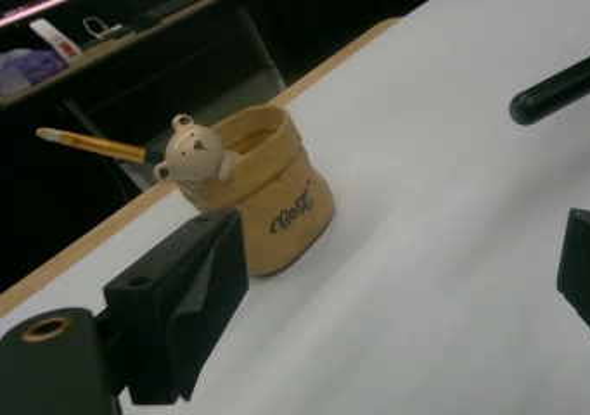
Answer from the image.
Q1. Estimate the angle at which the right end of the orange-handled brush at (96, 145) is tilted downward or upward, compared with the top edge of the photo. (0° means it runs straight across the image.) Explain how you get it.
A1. Ends: right (147, 157); left (36, 131)
Result: 13 degrees down

